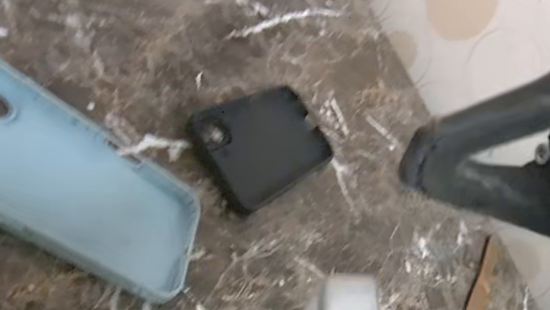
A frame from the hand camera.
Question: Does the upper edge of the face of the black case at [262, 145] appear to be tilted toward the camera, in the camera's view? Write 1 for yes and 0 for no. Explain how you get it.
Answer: Normal (right, down, forward): (0.67, -0.51, -0.54)
Result: 0

